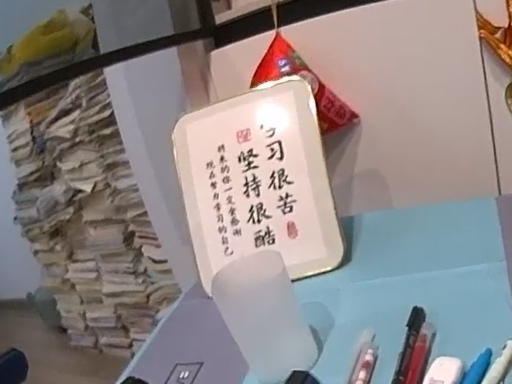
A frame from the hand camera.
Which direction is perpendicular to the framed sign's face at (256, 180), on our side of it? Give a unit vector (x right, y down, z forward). x=-0.30, y=-0.09, z=-0.95
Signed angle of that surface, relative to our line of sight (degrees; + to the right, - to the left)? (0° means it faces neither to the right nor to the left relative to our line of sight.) -17
